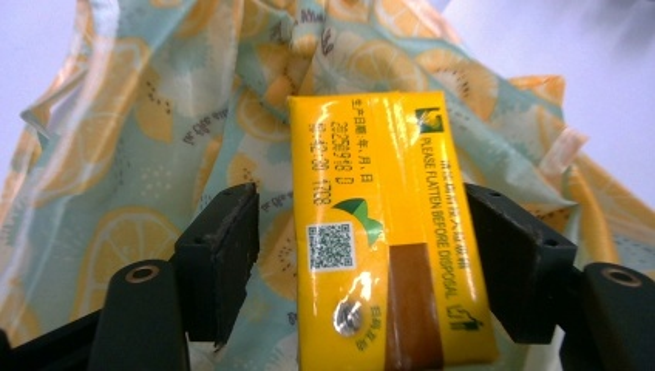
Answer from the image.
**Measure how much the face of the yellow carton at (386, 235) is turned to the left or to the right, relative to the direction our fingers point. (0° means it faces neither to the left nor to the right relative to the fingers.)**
Right by 4°

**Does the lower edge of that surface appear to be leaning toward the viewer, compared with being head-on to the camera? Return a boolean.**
True

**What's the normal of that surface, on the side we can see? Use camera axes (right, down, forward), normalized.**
x=0.06, y=-0.30, z=-0.95

